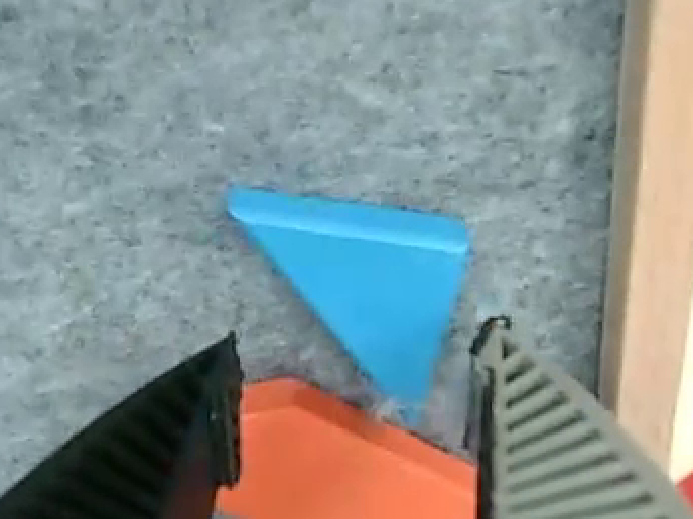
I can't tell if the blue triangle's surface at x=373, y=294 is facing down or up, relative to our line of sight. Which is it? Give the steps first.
Normal (right, down, forward): (0.01, 0.54, -0.84)
Result: Down
